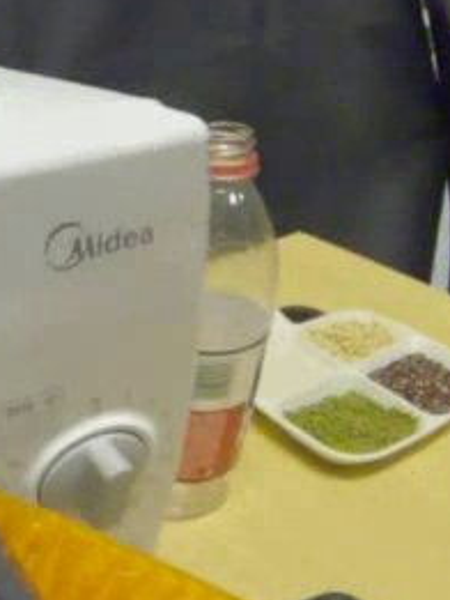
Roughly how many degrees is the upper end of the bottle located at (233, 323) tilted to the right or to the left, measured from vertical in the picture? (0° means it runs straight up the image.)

7° to the right

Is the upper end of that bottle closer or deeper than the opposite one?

closer

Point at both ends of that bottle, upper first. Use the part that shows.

(240, 122) and (194, 520)

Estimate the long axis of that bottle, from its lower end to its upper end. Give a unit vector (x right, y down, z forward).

(0.05, -0.91, -0.41)

